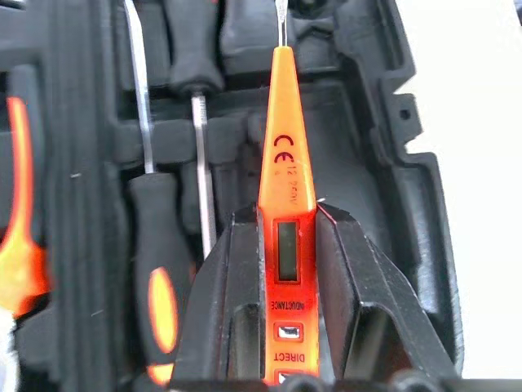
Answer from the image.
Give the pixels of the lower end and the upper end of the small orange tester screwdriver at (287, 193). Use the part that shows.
(292, 384) and (282, 0)

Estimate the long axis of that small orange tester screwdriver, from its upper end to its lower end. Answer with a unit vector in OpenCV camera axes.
x=0.02, y=0.99, z=-0.11

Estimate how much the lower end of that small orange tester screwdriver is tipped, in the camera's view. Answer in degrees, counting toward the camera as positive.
9

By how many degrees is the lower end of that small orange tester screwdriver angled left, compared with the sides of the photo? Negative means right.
-2

